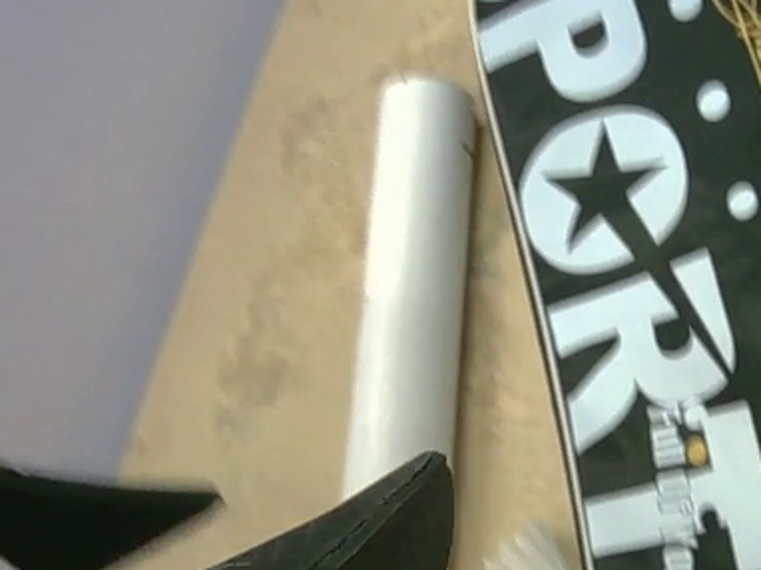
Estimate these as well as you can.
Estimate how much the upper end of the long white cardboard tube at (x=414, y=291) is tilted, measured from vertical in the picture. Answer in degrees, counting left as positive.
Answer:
-4
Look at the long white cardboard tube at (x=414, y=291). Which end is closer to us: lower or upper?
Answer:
Lower
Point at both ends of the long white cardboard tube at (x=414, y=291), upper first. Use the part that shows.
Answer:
(x=429, y=78) and (x=400, y=497)
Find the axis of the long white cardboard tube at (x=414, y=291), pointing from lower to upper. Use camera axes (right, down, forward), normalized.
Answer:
x=0.09, y=-0.93, z=0.35
